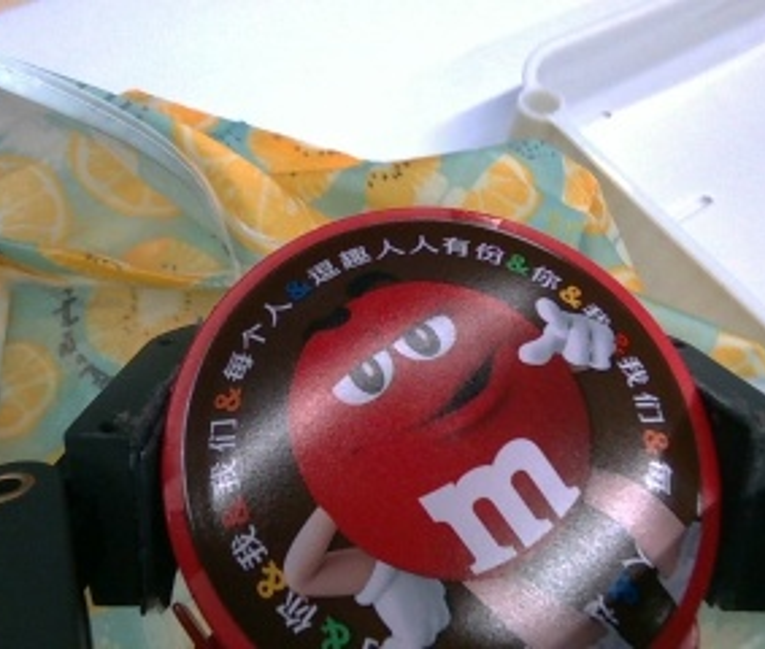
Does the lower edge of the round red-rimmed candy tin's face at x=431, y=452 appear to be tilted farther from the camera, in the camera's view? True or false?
false
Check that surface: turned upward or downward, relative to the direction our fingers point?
up
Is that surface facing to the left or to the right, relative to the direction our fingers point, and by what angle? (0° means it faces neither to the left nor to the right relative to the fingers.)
right by 2°
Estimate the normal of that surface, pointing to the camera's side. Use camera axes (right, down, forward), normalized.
(0.07, -0.37, -0.93)
